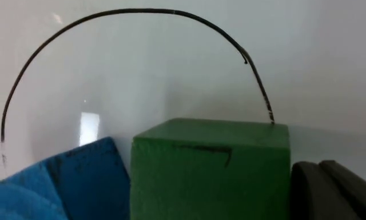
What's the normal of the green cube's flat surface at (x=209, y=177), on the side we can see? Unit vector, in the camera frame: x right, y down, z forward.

x=-0.29, y=-0.07, z=-0.96

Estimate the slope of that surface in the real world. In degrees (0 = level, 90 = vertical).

8 deg.

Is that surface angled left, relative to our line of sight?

Yes.

